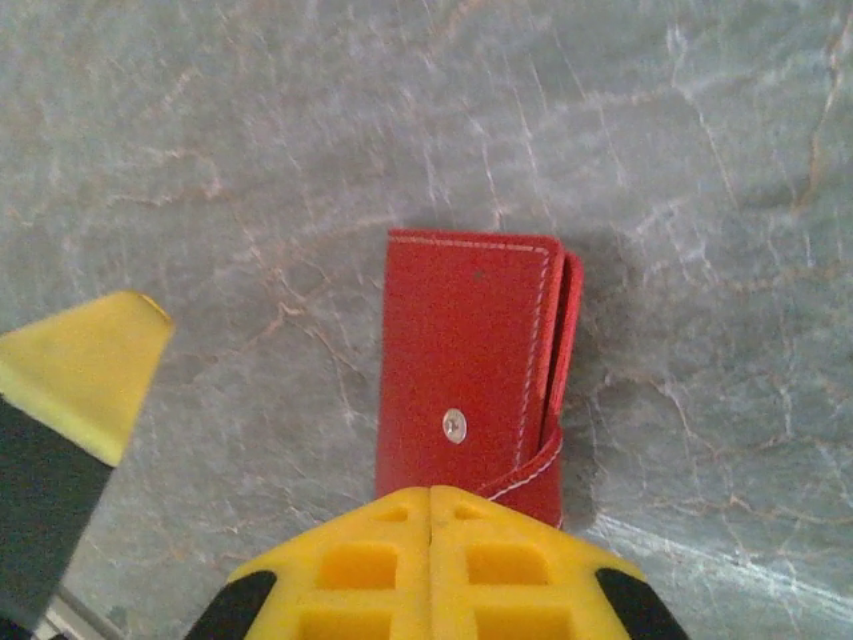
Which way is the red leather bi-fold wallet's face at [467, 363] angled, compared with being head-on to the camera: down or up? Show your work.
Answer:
Normal (right, down, forward): (-0.68, 0.07, -0.73)
Result: Down.
